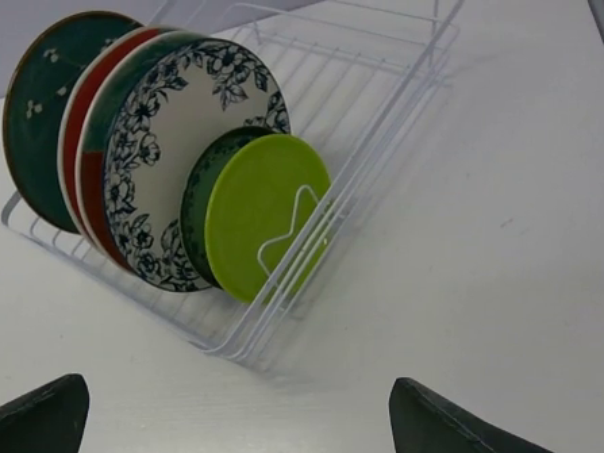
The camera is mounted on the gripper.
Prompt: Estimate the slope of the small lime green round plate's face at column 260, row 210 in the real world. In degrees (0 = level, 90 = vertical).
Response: 70°.

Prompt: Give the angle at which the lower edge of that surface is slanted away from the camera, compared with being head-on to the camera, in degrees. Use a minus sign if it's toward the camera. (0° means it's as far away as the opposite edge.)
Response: 11

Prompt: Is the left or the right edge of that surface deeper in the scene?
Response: Right.

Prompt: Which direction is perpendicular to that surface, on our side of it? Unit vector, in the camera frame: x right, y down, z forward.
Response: (0.68, 0.17, -0.71)

